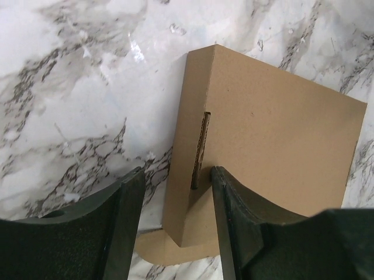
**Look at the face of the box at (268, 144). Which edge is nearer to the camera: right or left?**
the left edge

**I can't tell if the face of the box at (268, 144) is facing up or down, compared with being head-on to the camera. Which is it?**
down

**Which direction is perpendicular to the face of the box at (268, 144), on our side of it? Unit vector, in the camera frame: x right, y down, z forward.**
[0.47, 0.17, -0.87]

